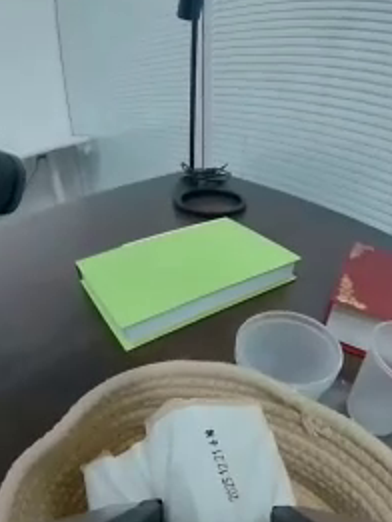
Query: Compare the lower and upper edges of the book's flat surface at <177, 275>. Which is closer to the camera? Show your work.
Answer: Normal (right, down, forward): x=-0.01, y=-0.87, z=-0.49
Result: Lower.
